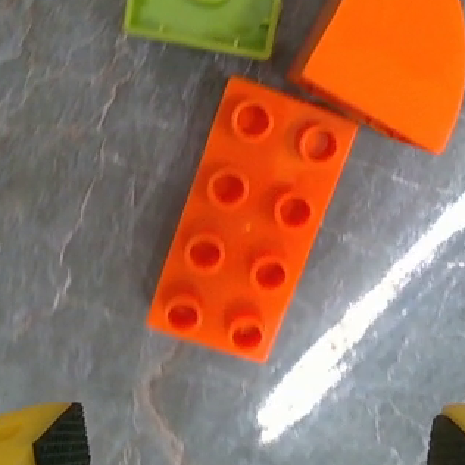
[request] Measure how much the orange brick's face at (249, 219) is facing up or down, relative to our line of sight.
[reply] 13° down
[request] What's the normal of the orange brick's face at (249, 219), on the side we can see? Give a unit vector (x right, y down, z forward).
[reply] x=0.00, y=0.24, z=-0.97
